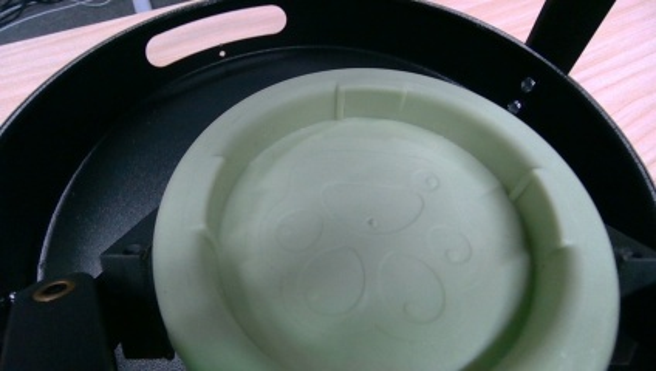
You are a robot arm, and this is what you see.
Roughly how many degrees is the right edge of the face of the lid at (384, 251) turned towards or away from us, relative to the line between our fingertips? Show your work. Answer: Normal (right, down, forward): [0.02, -0.53, -0.85]
Line between the fingertips: [1.00, 0.00, 0.00]
Result: 1 degree away from us
